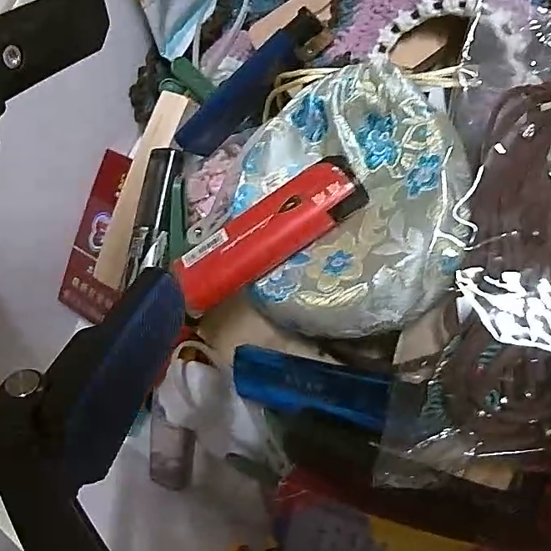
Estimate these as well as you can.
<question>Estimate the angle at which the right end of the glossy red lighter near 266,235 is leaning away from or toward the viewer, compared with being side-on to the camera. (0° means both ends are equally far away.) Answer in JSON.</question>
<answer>{"direction": "toward", "degrees": 7}</answer>
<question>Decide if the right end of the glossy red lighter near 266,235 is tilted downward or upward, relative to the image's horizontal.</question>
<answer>up</answer>
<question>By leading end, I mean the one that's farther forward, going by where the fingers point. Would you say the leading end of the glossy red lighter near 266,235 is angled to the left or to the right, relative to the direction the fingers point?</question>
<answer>right</answer>
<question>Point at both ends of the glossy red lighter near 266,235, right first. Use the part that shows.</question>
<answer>355,172 and 178,297</answer>
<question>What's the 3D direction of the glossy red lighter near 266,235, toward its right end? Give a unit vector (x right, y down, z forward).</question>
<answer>x=0.80, y=-0.58, z=-0.15</answer>
